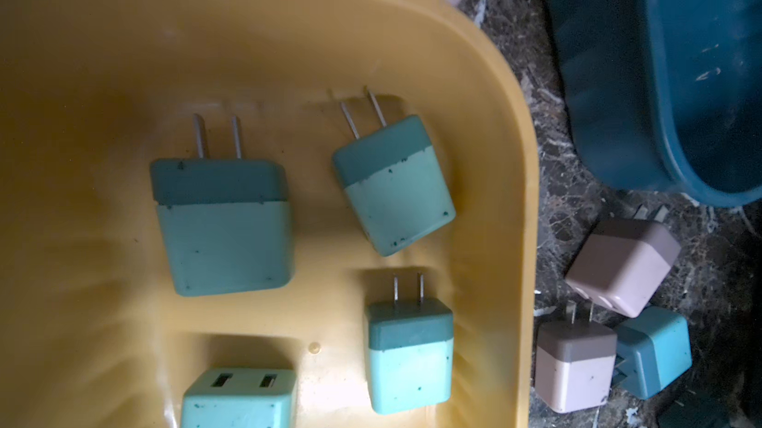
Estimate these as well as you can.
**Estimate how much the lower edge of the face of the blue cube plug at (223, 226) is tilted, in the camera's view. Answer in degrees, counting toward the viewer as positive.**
-3

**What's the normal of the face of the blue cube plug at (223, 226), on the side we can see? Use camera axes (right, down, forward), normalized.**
x=0.10, y=0.00, z=-1.00

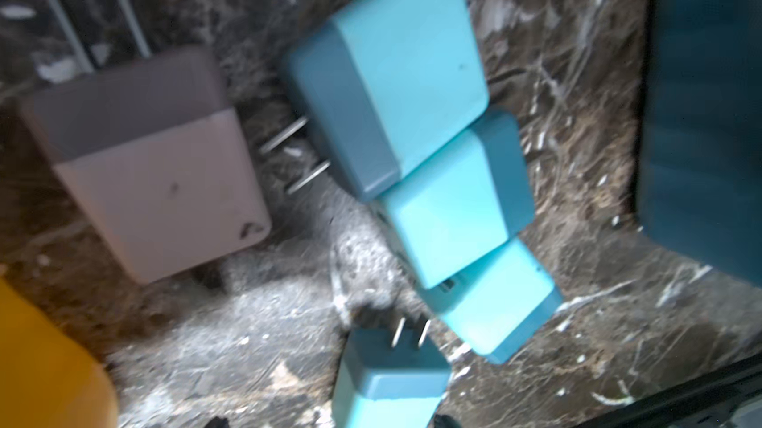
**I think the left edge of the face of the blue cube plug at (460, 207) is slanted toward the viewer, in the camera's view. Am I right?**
yes

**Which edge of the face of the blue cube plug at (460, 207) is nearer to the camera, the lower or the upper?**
the upper edge

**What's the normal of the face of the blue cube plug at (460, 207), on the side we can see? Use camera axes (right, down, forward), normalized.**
x=0.40, y=0.33, z=-0.86

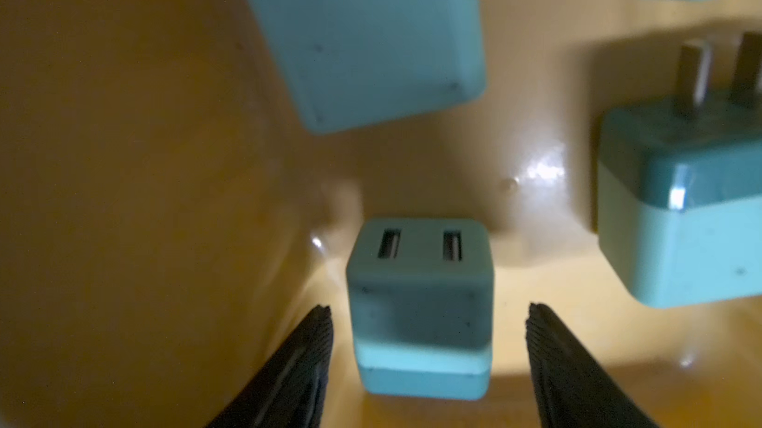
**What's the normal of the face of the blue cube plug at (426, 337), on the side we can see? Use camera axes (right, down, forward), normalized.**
x=-0.21, y=0.53, z=-0.82

